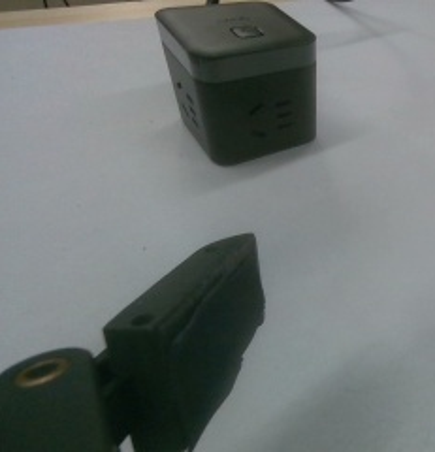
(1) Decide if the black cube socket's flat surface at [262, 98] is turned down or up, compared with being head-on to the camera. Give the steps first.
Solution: Normal (right, down, forward): (0.35, 0.62, -0.70)
Result: down
